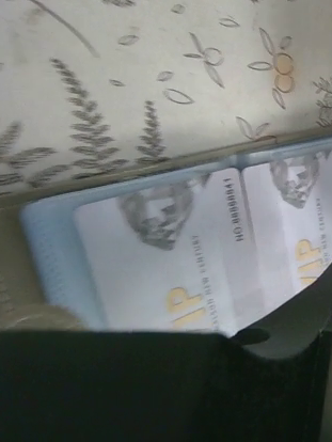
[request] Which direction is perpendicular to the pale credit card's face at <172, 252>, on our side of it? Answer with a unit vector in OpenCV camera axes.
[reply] (0.26, 0.20, -0.94)
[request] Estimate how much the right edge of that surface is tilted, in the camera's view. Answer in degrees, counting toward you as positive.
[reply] -17
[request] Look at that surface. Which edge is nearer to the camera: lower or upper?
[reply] Upper.
